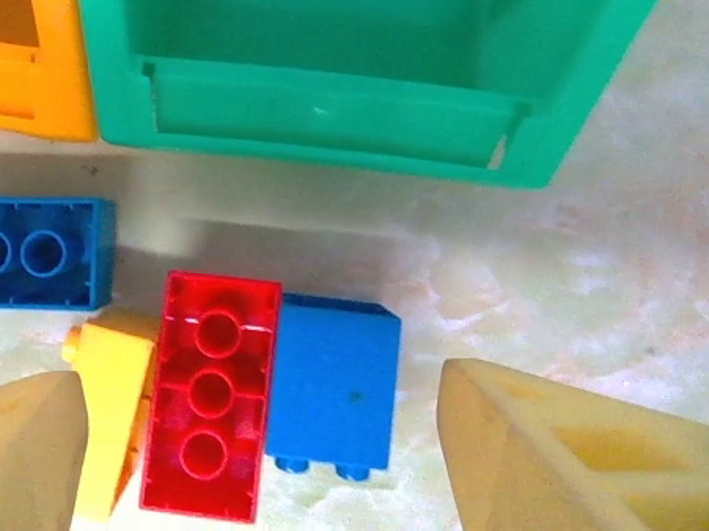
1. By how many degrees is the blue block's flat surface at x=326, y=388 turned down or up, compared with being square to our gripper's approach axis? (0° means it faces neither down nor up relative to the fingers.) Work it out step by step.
Normal (right, down, forward): x=0.14, y=0.06, z=-0.99
Fingers: x=-0.14, y=-0.57, z=0.81
Result: 32 degrees up
